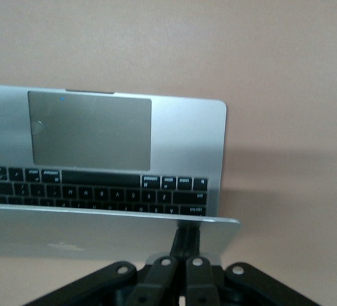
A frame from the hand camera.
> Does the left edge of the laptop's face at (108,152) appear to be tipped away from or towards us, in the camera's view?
away
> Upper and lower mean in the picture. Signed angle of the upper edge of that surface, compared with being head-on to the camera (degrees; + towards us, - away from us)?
12
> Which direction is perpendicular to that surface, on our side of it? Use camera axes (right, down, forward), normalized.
x=-0.12, y=0.21, z=-0.97
